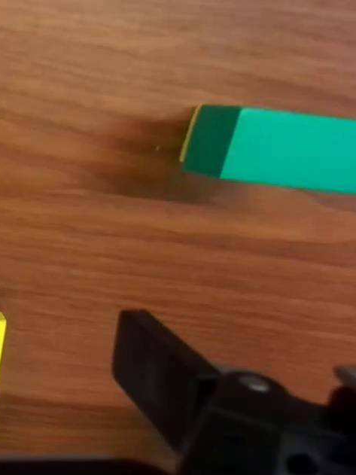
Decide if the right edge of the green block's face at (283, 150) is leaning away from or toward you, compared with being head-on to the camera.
Away from me.

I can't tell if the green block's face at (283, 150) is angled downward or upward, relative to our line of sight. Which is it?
Downward.

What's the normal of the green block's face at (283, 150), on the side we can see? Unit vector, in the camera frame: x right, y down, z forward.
[0.45, 0.29, -0.84]

